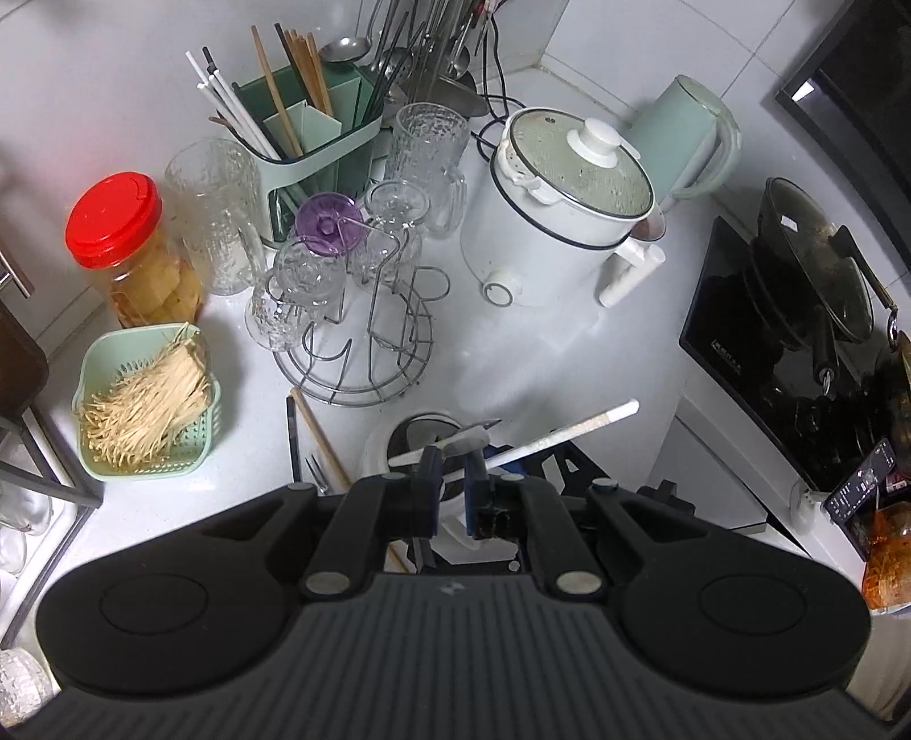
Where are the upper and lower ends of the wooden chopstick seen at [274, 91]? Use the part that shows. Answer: [251, 26] and [299, 157]
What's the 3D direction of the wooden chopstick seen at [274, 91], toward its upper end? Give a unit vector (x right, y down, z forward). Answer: [-0.12, -0.52, -0.84]
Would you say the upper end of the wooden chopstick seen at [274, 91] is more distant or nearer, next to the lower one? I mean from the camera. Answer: nearer
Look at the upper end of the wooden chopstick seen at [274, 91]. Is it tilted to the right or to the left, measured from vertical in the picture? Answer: left
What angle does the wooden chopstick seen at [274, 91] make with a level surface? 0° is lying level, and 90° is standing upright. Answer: 67 degrees
